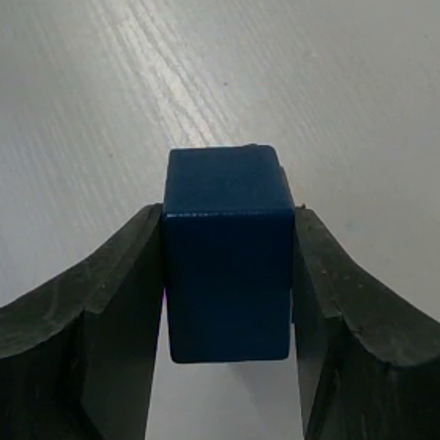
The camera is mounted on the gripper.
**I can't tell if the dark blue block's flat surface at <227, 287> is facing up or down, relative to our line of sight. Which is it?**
down

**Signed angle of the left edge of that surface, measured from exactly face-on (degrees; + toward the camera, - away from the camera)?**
3

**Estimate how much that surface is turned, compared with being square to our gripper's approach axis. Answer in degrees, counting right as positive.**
5

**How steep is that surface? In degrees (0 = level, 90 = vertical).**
37 degrees

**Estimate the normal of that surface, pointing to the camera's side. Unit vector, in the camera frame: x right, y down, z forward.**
[0.03, 0.50, -0.87]

